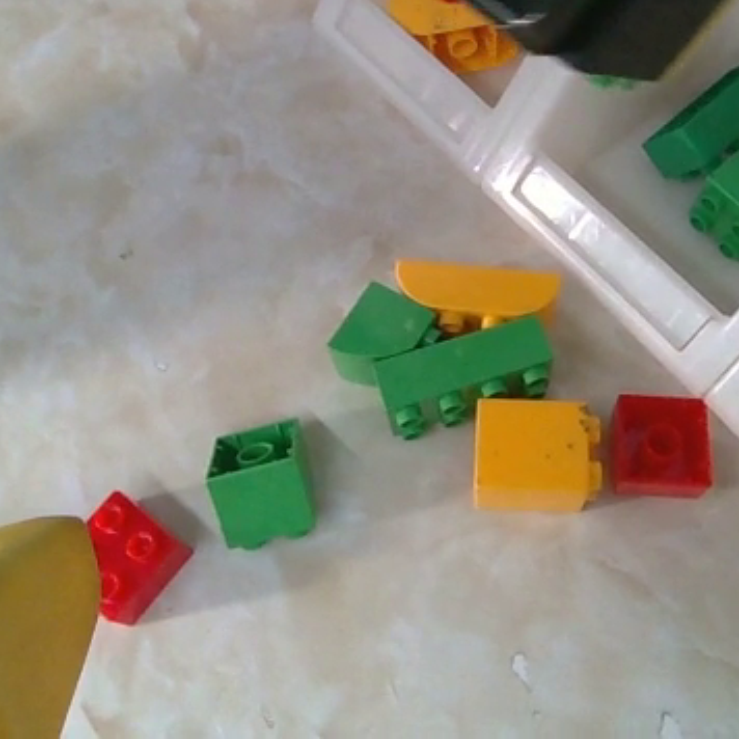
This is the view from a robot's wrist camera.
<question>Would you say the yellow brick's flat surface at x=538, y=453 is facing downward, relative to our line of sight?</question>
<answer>No.</answer>
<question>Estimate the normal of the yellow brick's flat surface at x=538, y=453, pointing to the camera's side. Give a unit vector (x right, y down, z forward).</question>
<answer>[-0.13, -0.37, -0.92]</answer>
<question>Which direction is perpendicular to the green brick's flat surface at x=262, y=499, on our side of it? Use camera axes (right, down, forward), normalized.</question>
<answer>[0.08, 0.37, -0.93]</answer>
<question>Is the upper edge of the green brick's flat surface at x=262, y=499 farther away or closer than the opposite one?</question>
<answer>Closer.</answer>
